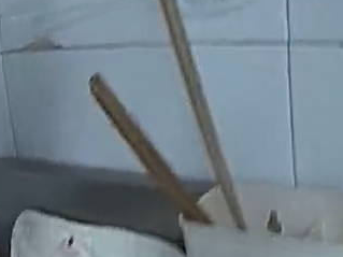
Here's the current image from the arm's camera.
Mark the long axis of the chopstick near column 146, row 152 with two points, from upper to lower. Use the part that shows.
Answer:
column 90, row 76 and column 204, row 227
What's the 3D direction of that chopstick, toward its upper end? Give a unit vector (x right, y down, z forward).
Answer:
[-0.56, -0.76, -0.34]
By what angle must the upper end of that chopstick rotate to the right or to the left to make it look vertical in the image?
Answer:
turn it right by 37°
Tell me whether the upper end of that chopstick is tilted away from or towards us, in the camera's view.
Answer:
towards
